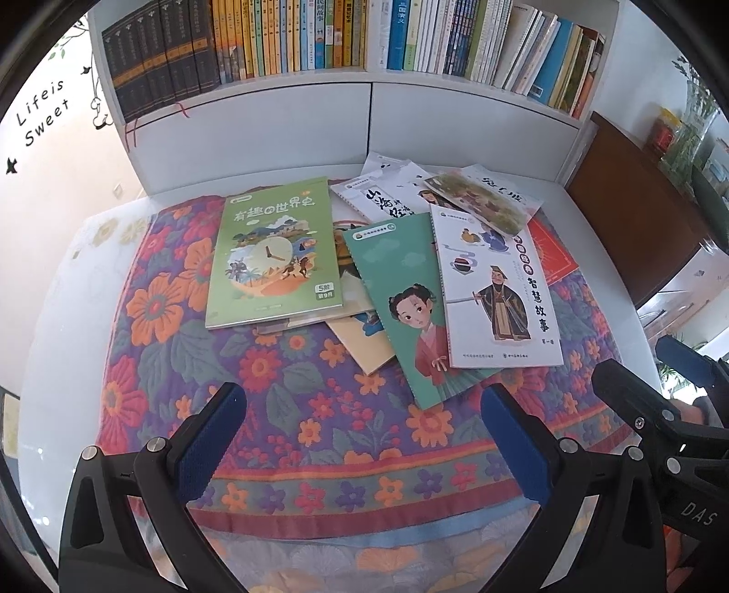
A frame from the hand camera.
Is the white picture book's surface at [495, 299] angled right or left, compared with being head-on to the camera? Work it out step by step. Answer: Normal (right, down, forward): (0.14, -0.48, -0.86)
Result: right
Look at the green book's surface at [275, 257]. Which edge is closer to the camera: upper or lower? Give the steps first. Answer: Normal (right, down, forward): (-0.02, -0.49, -0.87)
Result: lower
